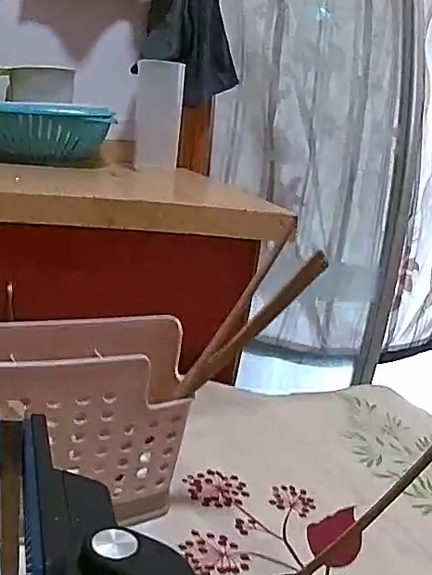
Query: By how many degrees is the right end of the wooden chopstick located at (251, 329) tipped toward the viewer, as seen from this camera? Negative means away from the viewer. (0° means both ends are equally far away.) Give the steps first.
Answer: Ends: right (325, 256); left (173, 399)
Axis, left to right (right, down, forward): x=0.72, y=-0.69, z=-0.11
Result: 7
